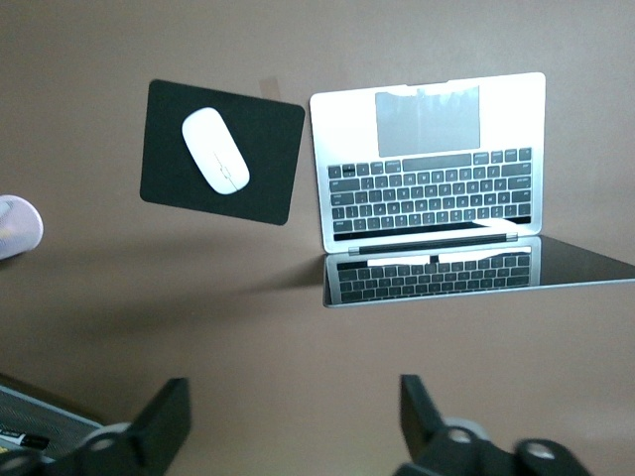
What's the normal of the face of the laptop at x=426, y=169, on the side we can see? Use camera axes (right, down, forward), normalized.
[-0.01, 0.20, -0.98]
